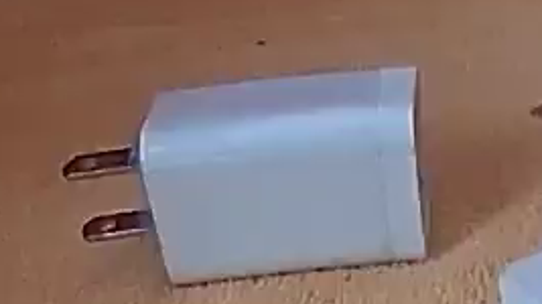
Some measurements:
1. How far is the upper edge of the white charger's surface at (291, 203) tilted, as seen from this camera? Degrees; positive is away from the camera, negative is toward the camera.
-32
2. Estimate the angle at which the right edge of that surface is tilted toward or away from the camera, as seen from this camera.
Toward by 7°.
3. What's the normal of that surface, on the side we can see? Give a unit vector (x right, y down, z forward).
x=-0.11, y=0.49, z=-0.86
